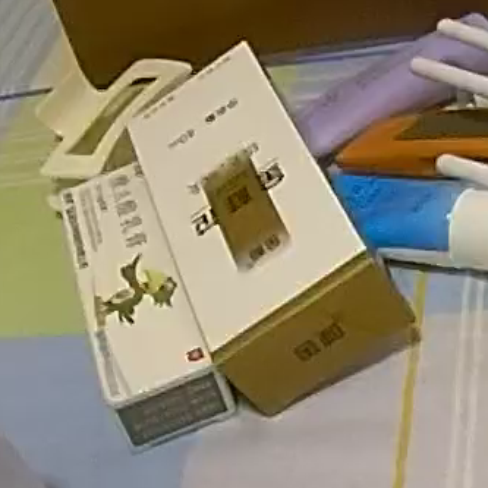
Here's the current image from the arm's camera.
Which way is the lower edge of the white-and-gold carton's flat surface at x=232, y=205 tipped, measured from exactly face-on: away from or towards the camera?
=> towards
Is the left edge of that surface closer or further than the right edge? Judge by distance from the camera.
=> further
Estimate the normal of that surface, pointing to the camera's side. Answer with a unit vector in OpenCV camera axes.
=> (-0.51, -0.58, -0.64)
